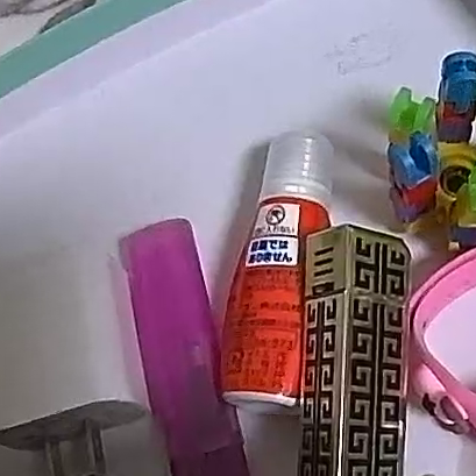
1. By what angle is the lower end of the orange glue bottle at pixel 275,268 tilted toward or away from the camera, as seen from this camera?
23 deg toward
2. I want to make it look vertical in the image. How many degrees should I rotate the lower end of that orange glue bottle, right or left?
turn it 12 deg right
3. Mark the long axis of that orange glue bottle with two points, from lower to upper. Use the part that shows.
246,404 and 305,133
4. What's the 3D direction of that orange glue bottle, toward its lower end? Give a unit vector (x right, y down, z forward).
(-0.21, 0.89, -0.40)
